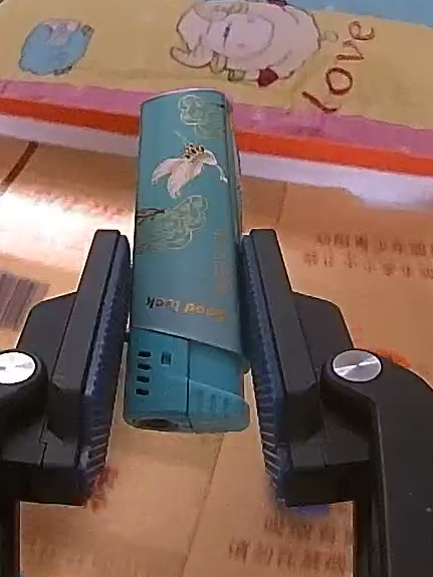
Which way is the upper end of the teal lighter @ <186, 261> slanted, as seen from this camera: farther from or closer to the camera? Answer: Farther from the camera.
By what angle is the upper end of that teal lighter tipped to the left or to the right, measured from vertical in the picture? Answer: 0 degrees.
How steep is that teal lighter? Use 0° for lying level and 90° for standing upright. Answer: 10 degrees.
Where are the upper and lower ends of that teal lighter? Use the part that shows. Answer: <187, 89> and <185, 431>
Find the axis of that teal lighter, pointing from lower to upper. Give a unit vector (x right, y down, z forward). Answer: x=-0.02, y=-0.90, z=0.43
